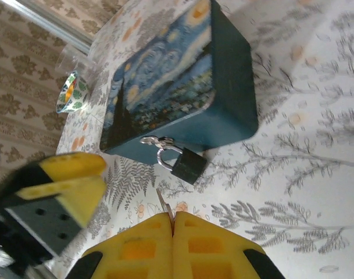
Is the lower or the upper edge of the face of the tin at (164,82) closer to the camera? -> Lower
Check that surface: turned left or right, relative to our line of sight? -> Left
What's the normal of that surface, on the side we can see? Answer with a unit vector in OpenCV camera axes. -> (-0.70, -0.31, -0.64)
